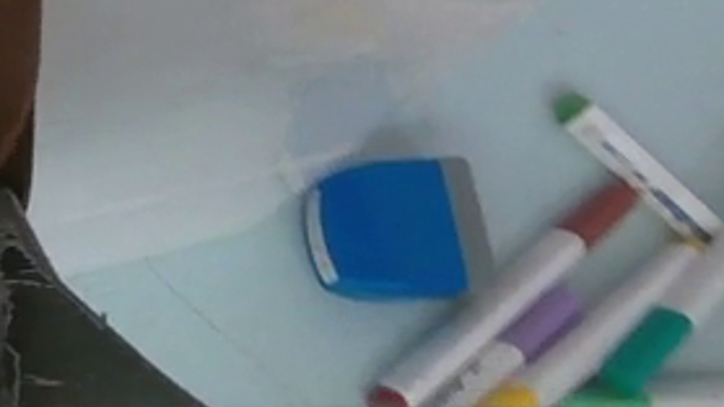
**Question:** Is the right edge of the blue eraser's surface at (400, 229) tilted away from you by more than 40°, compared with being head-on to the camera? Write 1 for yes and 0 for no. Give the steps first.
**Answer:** Normal (right, down, forward): x=0.37, y=-0.26, z=-0.89
Result: 0

